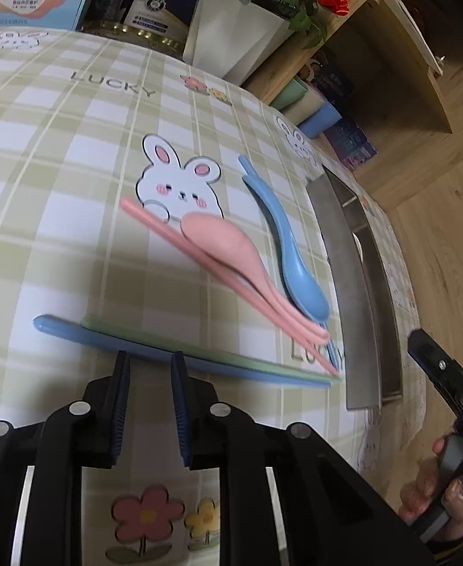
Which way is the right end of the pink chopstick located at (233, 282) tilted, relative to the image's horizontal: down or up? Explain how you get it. Ends: right (339, 373); left (120, 200)
Result: down
